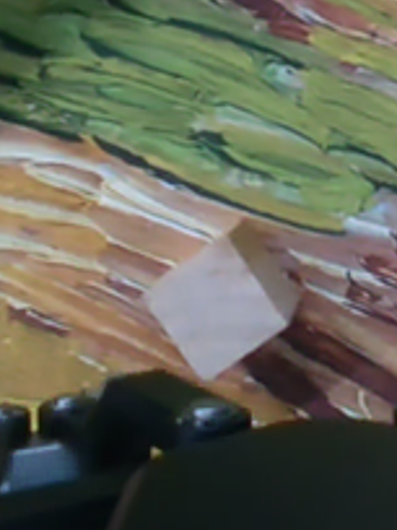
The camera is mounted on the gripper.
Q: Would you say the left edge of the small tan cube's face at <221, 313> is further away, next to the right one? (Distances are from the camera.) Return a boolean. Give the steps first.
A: Normal (right, down, forward): (-0.20, 0.16, -0.97)
Result: True
